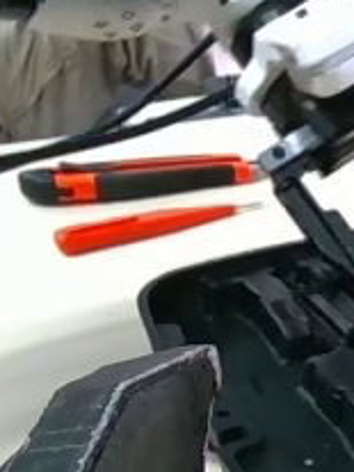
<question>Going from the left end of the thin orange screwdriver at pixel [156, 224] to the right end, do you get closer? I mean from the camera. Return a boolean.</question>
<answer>False</answer>
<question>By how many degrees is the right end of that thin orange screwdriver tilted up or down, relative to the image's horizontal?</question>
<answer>11° up</answer>
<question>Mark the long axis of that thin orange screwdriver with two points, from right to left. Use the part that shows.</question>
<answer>[252, 206] and [55, 244]</answer>
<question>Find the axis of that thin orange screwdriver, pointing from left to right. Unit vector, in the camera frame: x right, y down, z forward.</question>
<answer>[0.92, -0.20, 0.34]</answer>
